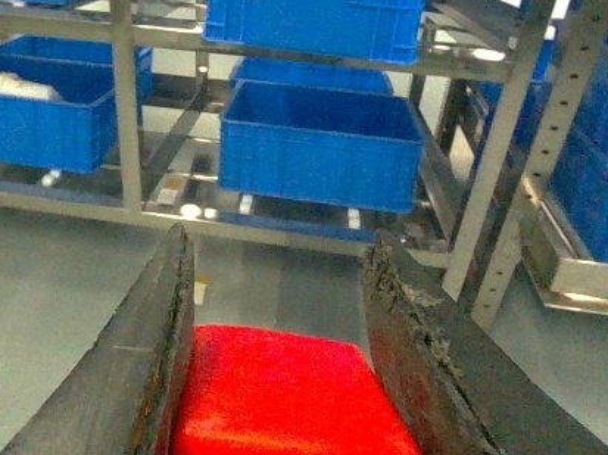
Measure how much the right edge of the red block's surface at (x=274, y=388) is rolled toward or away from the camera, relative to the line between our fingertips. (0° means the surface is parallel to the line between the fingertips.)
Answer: Away from the camera by 1°
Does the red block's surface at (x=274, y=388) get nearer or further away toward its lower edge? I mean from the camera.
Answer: Nearer
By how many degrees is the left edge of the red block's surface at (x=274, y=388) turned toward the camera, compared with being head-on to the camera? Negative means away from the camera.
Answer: 7
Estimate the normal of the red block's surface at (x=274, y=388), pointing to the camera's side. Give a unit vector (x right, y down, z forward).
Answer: [0.08, -0.91, -0.40]
